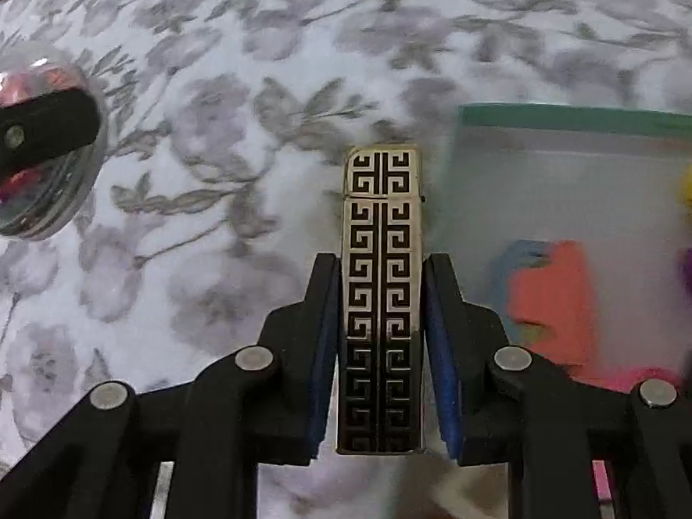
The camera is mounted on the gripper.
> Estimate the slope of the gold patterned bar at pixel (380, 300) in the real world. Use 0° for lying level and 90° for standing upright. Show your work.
Ends: upper (377, 145); lower (384, 454)
Axis, lower to upper (right, down, forward): x=0.00, y=-0.97, z=0.23
Up: x=-0.22, y=-0.38, z=-0.90
Result: 9°.
